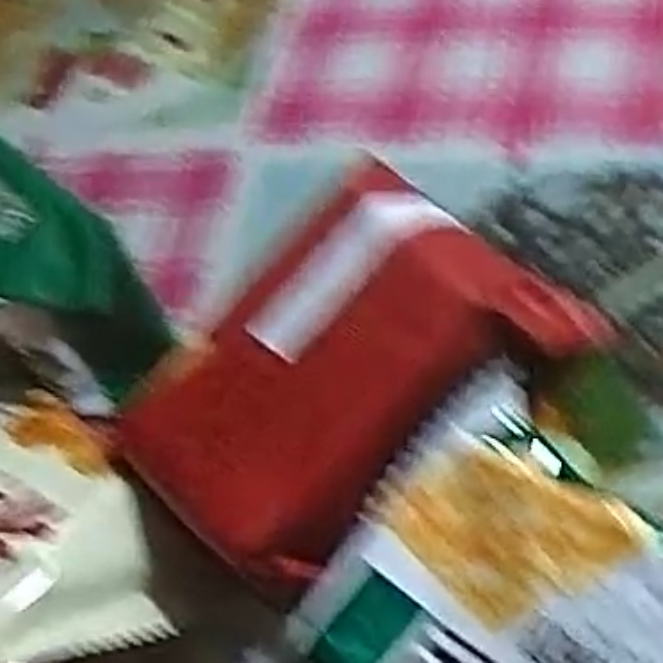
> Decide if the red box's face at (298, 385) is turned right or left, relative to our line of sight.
left
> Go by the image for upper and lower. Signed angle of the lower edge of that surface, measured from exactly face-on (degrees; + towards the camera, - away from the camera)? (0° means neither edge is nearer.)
28
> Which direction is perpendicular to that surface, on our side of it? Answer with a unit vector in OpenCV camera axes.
x=-0.34, y=-0.49, z=-0.81
